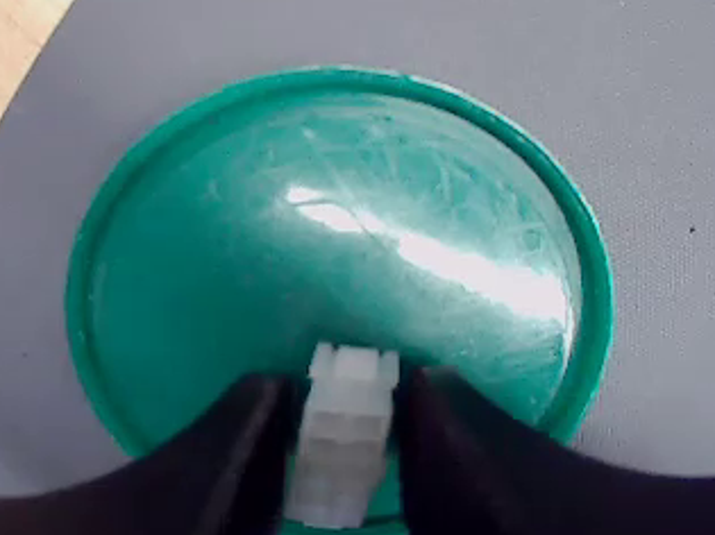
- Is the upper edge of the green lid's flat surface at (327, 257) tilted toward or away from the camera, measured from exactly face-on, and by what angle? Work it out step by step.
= Normal (right, down, forward): [-0.06, 0.13, -0.99]
Result: 6 deg toward
